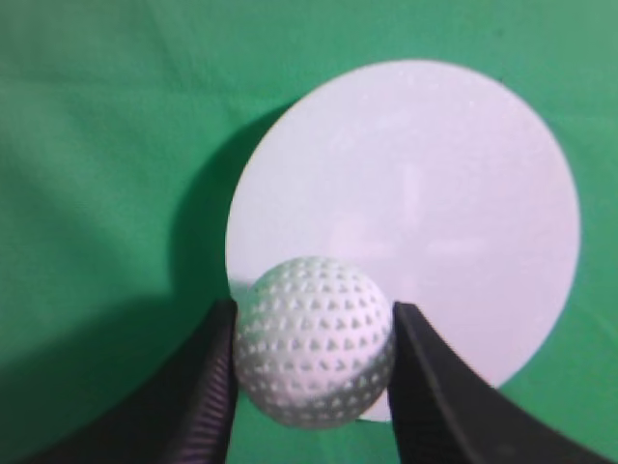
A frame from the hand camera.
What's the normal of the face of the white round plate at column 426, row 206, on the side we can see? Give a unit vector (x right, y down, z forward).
x=0.08, y=0.17, z=-0.98
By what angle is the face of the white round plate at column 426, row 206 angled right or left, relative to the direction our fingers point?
right by 5 degrees
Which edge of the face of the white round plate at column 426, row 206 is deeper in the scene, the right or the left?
the right edge
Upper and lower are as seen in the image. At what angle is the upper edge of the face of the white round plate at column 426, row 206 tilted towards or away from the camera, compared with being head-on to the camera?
towards the camera by 7 degrees
